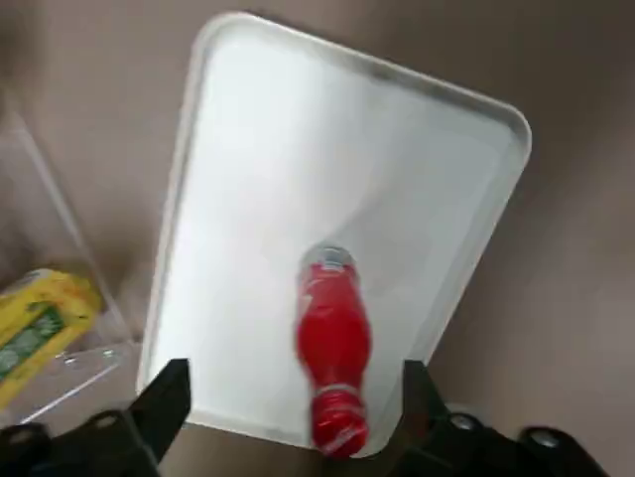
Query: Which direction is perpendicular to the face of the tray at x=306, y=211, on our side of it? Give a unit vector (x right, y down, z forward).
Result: [0.01, 0.34, -0.94]
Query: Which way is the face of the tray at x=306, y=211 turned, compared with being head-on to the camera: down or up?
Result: down
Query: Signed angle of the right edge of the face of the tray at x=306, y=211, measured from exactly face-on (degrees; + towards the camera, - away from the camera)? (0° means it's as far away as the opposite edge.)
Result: 1
